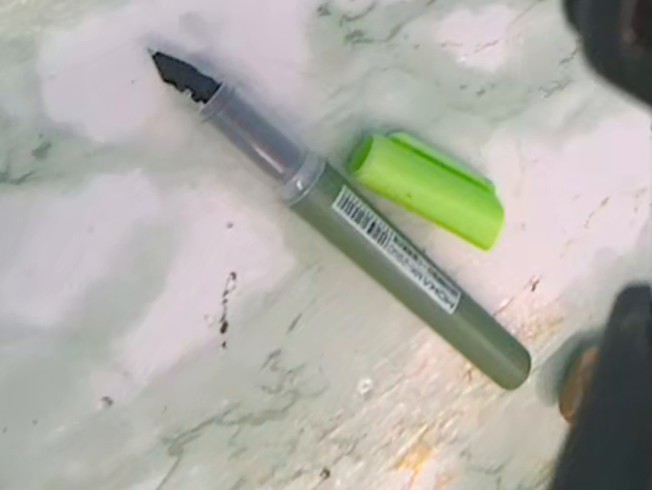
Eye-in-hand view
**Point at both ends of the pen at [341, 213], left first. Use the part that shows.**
[157, 46] and [525, 378]

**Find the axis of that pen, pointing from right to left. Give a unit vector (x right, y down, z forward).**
x=-0.71, y=-0.59, z=-0.38

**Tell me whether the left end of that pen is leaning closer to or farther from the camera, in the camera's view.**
Closer.

